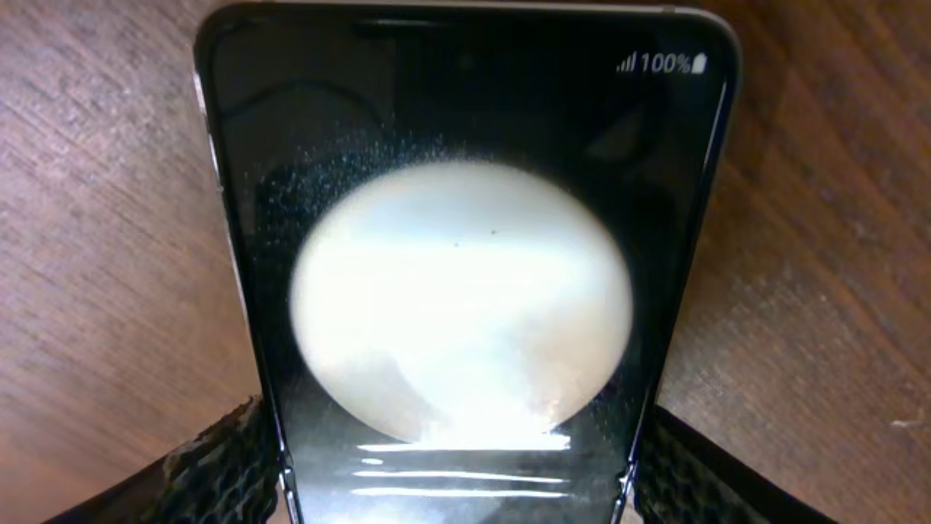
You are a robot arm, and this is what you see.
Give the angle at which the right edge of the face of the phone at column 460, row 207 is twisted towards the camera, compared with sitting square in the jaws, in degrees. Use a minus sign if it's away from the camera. 0
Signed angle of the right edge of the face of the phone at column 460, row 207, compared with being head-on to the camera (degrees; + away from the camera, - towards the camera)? -1
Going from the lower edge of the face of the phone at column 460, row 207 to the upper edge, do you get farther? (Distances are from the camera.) No.
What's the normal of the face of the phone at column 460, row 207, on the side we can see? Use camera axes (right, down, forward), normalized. [0.00, 0.38, -0.93]
